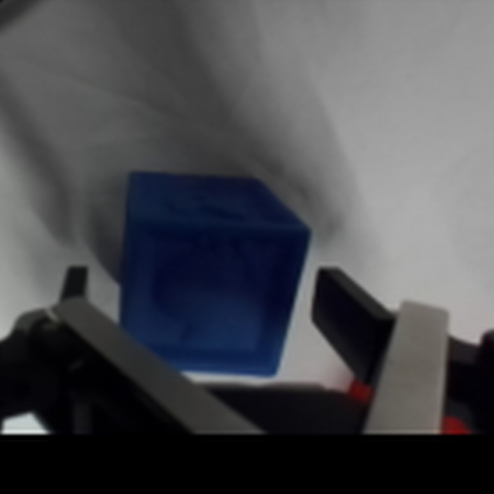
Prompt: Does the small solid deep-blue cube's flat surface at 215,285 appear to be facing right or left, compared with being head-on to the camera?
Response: Right.

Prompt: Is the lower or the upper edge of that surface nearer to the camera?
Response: Upper.

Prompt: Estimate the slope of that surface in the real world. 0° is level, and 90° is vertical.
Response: 2 degrees.

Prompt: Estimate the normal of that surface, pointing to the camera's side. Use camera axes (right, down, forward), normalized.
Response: (0.23, 0.36, -0.90)

